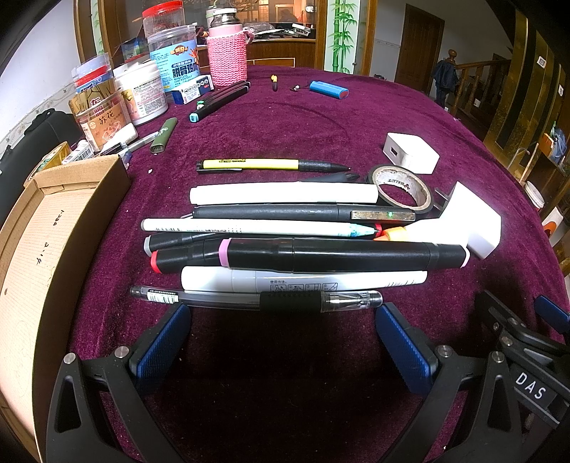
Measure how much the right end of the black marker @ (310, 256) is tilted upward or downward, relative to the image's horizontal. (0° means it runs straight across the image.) 1 degree down.
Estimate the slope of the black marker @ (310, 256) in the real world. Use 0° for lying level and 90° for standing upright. 3 degrees.
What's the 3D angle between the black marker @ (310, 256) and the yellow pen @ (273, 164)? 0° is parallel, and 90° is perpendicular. 4 degrees.
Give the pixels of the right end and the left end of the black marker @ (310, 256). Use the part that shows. (467, 257) and (151, 250)
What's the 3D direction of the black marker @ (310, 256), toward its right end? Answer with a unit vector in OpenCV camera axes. x=1.00, y=0.02, z=-0.08
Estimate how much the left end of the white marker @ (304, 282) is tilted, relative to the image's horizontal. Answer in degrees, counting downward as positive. 0
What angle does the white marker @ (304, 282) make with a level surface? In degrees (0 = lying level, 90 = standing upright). 1 degree.
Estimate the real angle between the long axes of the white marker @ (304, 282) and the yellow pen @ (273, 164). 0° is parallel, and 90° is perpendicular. 2 degrees.
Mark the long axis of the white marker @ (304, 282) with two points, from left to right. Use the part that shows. (180, 278) and (427, 277)
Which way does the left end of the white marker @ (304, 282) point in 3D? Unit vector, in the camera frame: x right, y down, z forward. x=-1.00, y=0.00, z=0.01
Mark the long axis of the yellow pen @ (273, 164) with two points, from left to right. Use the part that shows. (196, 166) and (349, 168)
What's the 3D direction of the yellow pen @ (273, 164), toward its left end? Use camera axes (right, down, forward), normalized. x=-1.00, y=-0.03, z=0.01
